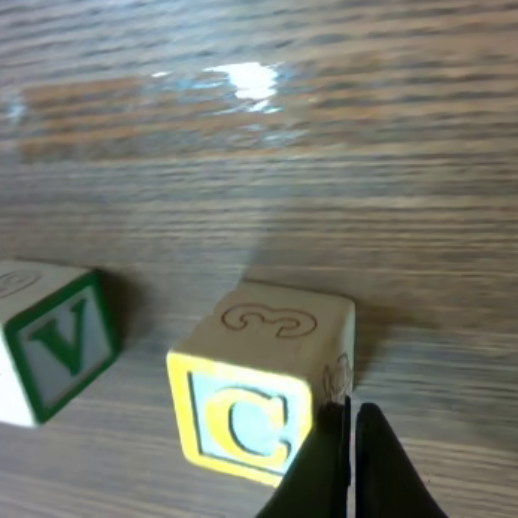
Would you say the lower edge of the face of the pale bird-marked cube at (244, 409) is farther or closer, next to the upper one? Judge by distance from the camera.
farther

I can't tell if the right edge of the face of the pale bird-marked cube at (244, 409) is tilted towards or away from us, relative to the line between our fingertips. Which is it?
towards

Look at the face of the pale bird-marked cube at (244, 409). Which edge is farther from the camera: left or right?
left

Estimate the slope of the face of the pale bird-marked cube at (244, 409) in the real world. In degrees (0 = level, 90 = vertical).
3°

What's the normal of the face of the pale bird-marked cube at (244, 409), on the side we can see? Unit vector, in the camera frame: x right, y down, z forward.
(-0.44, 0.37, -0.82)

